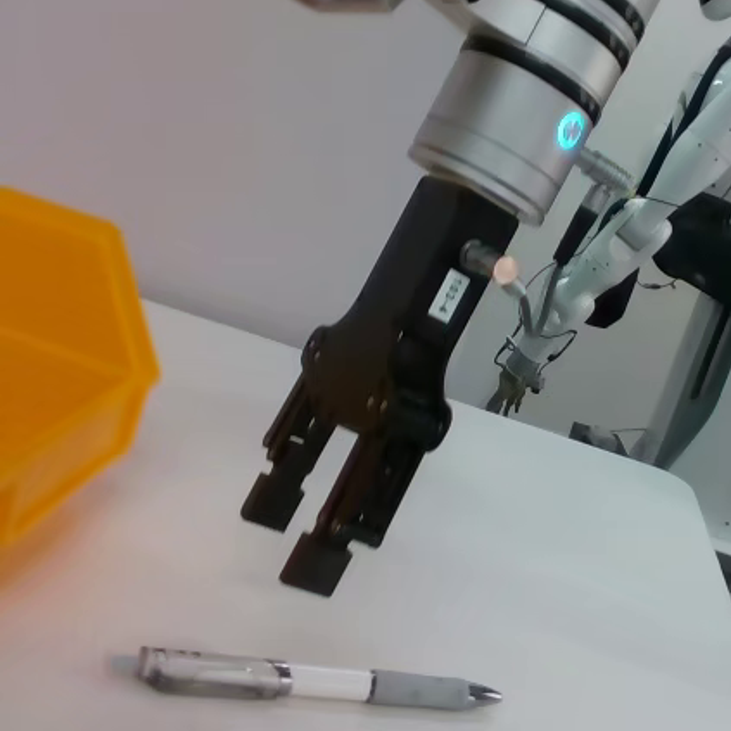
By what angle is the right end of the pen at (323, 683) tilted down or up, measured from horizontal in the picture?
4° down.
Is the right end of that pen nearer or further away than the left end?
Further away.
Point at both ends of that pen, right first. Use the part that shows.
(500, 696) and (136, 671)
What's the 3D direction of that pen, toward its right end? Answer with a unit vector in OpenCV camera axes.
x=0.96, y=0.19, z=0.23
